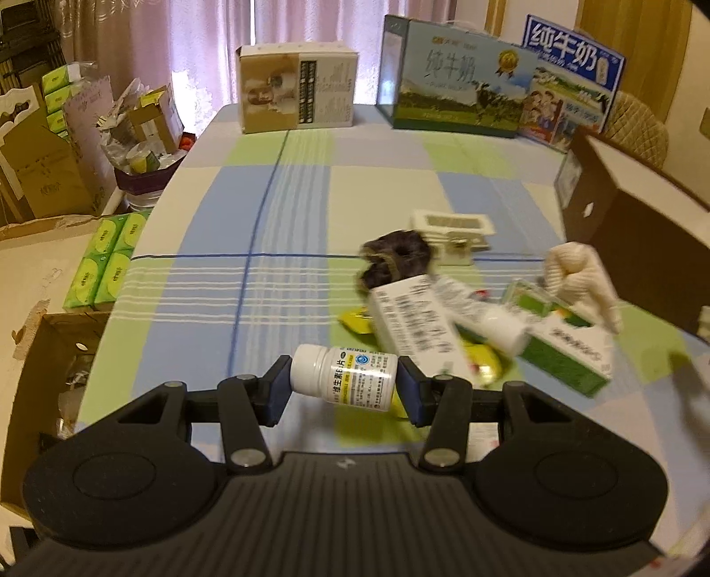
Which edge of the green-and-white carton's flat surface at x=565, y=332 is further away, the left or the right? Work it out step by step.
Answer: Normal (right, down, forward): [0.08, -0.68, -0.73]
Result: right
